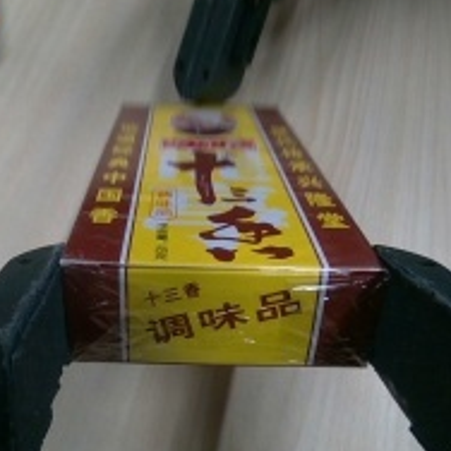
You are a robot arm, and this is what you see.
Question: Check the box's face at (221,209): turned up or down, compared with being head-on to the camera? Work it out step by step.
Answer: Normal (right, down, forward): x=0.07, y=-0.86, z=-0.51
Result: up

